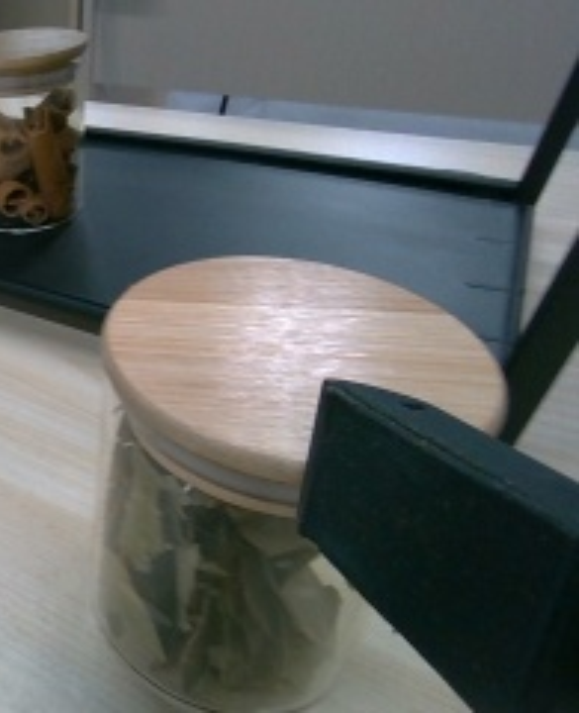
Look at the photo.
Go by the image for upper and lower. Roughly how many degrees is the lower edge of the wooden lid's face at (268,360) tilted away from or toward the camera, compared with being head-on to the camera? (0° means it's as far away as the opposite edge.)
Toward by 54 deg.
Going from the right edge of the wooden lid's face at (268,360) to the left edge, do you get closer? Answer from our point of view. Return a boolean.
True
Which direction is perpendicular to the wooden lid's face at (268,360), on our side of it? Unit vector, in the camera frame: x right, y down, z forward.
x=0.22, y=-0.79, z=-0.57
